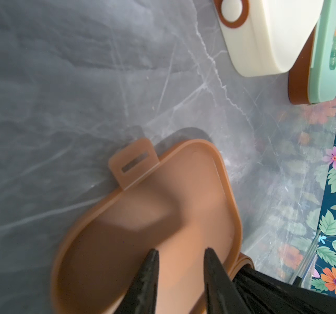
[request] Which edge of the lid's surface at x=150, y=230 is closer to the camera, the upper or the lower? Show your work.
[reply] Normal (right, down, forward): [0.57, 0.15, -0.81]
Result: The upper edge
